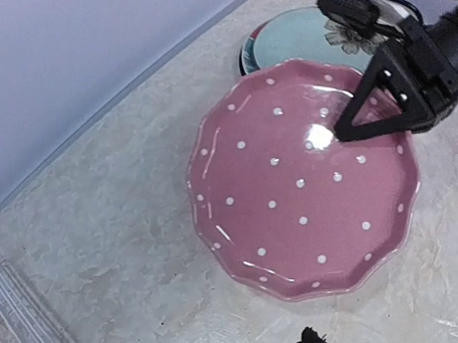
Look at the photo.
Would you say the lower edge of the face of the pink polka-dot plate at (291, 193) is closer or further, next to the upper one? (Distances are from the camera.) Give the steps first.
Normal (right, down, forward): [-0.29, -0.20, -0.94]
Result: closer
